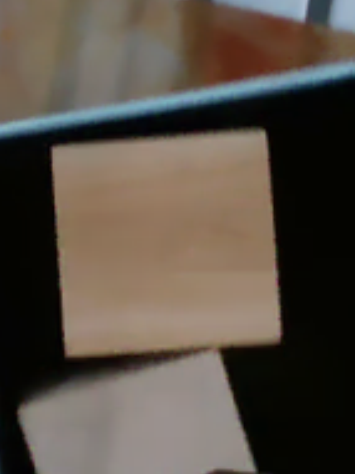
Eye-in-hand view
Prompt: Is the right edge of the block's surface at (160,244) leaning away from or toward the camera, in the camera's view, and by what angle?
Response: 3 degrees away from the camera

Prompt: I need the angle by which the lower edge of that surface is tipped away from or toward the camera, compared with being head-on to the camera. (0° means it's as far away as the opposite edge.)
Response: 2 degrees away from the camera

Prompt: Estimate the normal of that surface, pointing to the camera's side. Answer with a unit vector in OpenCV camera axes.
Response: x=0.07, y=0.03, z=-1.00

